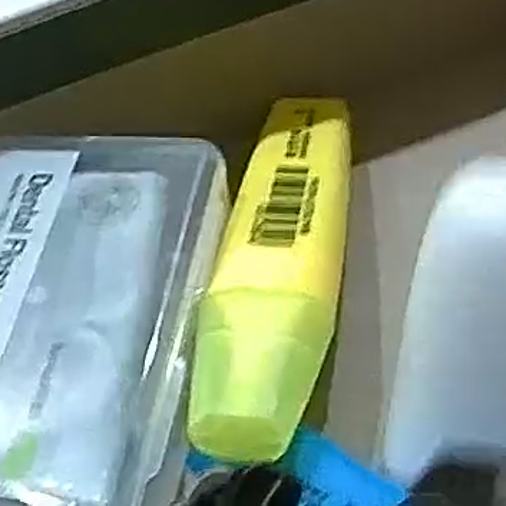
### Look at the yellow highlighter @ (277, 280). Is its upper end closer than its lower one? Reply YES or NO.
NO

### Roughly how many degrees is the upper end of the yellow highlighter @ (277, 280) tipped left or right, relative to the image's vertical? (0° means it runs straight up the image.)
right by 12 degrees

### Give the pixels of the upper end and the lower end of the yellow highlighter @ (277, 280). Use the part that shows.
(312, 96) and (235, 464)

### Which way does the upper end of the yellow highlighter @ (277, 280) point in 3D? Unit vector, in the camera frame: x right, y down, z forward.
[0.17, -0.70, 0.69]

